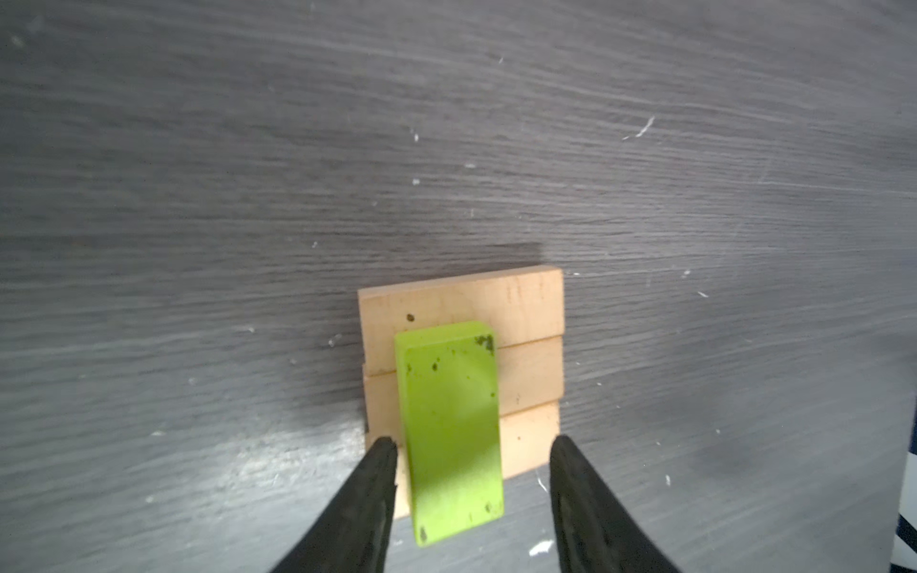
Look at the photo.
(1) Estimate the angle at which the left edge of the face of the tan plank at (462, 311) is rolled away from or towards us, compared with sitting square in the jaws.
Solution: 19° towards us
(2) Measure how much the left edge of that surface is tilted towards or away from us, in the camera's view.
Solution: 19° towards us
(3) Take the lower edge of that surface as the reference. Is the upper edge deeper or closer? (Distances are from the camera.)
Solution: closer
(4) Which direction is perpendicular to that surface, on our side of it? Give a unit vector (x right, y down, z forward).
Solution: x=0.30, y=0.15, z=-0.94
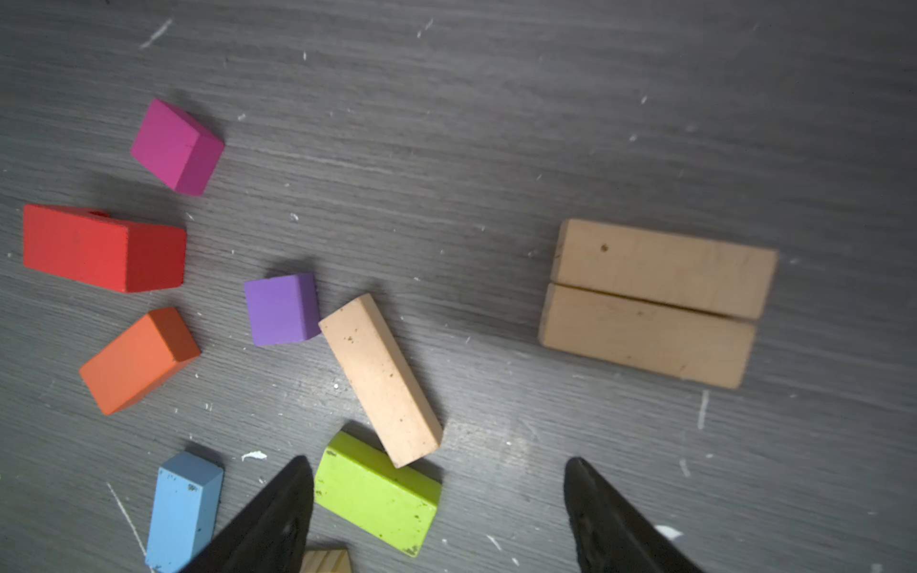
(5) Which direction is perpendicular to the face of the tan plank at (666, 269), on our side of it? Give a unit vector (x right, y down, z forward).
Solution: x=-0.11, y=0.08, z=-0.99
